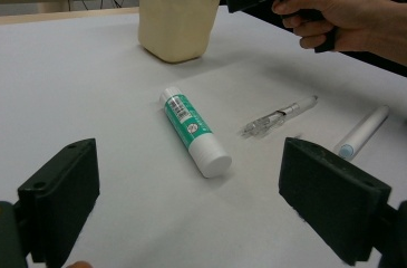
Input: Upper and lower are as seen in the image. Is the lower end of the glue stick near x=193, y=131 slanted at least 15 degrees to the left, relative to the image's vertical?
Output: no
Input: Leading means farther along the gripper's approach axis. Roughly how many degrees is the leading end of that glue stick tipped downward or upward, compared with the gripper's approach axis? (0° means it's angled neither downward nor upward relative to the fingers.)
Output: 29 degrees upward
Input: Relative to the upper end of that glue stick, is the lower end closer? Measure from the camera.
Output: yes
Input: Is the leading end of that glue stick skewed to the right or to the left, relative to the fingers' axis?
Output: to the left
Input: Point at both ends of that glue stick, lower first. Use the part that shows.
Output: x=222, y=173 and x=165, y=89
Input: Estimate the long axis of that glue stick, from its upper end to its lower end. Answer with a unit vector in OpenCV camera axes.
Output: x=0.47, y=0.67, z=-0.57
